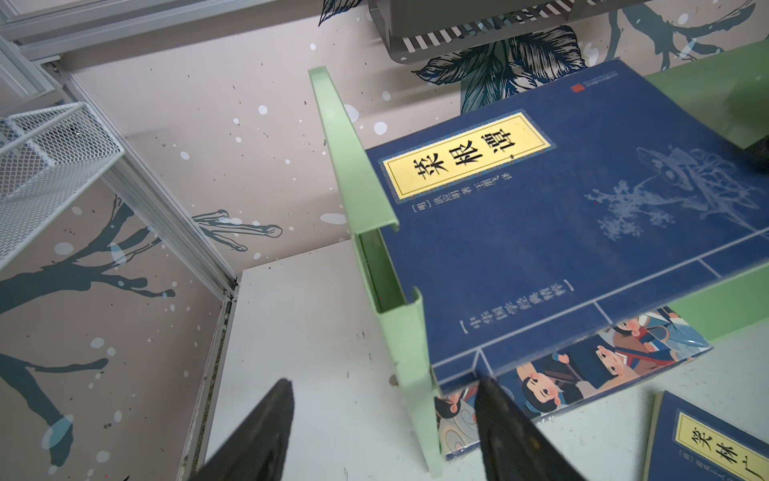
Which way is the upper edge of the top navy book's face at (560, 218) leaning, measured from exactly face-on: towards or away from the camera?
Away.
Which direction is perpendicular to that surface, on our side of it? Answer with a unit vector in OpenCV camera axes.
(-0.12, -0.54, -0.83)
